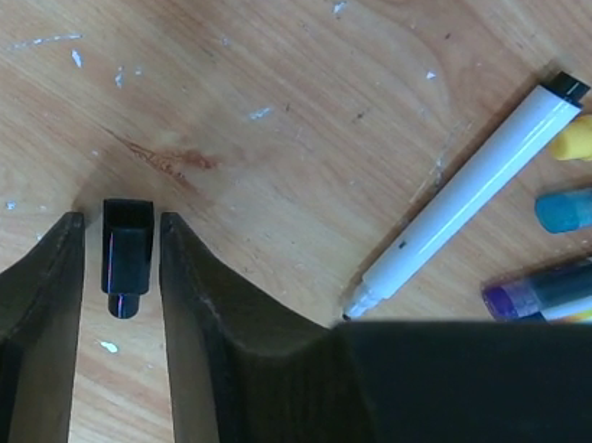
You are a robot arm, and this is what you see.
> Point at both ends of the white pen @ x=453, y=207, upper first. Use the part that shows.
x=576, y=80 and x=345, y=318
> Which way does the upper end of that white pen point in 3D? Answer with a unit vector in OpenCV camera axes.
[0.56, -0.72, -0.41]
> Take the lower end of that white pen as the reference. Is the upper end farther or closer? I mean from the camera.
closer
